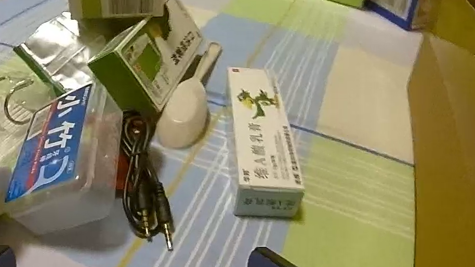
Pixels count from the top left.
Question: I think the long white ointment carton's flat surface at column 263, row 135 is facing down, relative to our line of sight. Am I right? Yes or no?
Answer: no

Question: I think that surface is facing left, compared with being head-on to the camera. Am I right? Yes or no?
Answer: no

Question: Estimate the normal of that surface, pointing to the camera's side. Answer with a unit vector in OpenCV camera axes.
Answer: [0.14, -0.76, -0.63]

